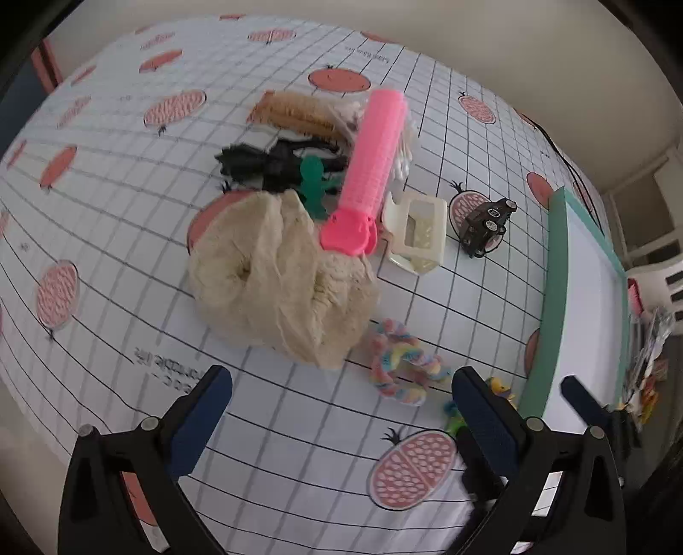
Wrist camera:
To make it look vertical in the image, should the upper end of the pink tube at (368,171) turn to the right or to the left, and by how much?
turn it 16 deg to the left
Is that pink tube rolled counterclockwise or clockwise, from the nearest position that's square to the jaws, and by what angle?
15 deg clockwise
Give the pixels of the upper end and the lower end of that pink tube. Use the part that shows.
(392,89) and (344,255)
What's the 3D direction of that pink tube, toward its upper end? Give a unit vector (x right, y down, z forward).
[0.27, -0.94, -0.20]
